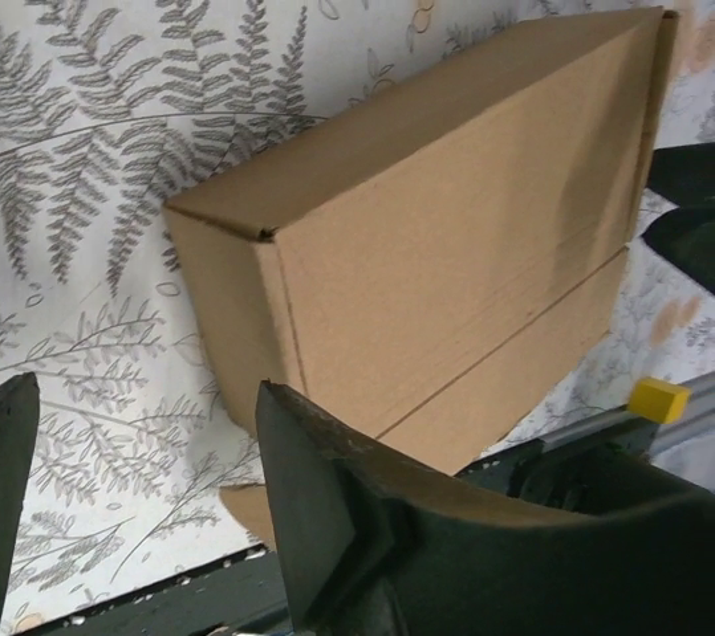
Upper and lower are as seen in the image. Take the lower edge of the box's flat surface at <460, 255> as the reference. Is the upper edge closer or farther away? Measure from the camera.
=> closer
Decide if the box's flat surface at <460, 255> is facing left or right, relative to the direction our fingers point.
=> right
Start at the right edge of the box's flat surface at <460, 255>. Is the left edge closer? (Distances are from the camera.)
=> yes
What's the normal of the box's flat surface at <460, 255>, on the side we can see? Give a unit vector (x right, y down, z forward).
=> [0.73, 0.32, -0.61]
